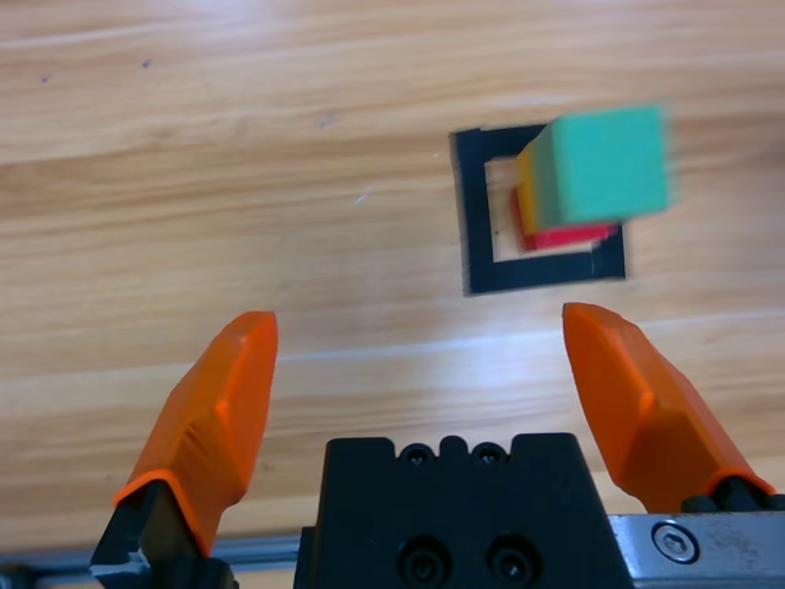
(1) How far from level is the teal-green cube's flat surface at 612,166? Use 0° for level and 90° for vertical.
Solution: 1°.
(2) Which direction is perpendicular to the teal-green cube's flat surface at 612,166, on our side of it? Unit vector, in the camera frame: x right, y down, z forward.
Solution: (-0.02, 0.04, -1.00)
